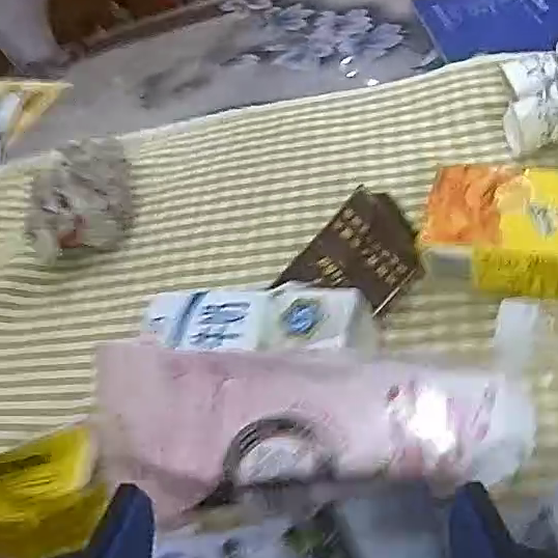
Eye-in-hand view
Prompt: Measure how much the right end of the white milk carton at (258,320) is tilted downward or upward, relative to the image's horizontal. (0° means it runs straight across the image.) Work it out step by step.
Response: Ends: right (374,317); left (142,323)
Result: 1° upward

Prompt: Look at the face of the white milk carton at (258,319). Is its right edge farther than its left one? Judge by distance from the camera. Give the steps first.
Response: Normal (right, down, forward): [-0.36, -0.51, -0.78]
Result: no

